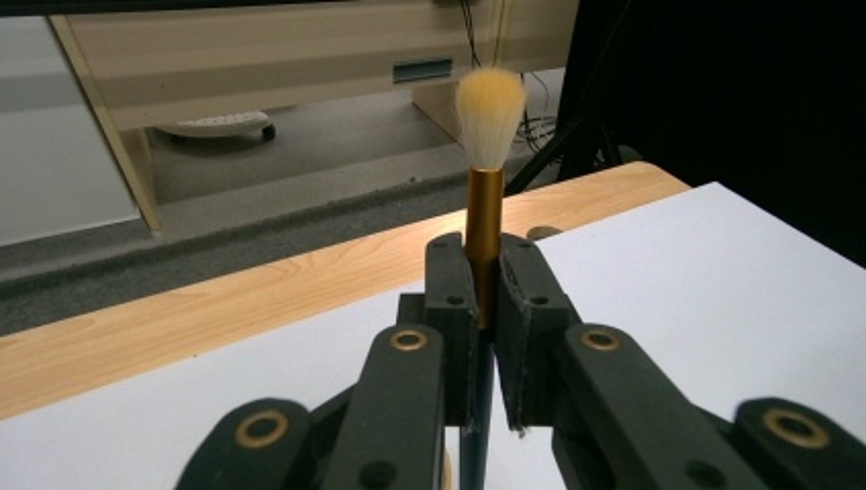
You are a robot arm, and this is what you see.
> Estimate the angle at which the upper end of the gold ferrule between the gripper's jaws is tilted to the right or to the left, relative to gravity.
8 degrees to the left
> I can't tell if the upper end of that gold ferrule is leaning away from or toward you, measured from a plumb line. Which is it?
away from me
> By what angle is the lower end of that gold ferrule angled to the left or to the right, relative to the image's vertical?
1 degree to the right
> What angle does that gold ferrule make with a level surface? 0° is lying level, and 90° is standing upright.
63 degrees
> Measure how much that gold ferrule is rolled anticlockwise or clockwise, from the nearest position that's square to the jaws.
3 degrees anticlockwise
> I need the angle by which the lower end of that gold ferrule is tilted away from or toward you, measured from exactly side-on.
12 degrees away from me
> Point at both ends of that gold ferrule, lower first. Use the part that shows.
487,327 and 483,168
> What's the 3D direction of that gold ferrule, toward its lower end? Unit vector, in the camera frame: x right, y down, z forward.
[0.05, 0.98, 0.20]
